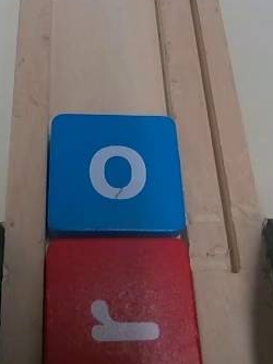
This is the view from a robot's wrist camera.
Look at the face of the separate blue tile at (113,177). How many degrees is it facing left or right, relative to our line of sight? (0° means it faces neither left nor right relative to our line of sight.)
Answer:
5° right
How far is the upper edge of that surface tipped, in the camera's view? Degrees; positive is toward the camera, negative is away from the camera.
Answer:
-27
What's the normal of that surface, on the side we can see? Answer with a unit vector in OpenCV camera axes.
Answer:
(0.12, -0.45, -0.89)
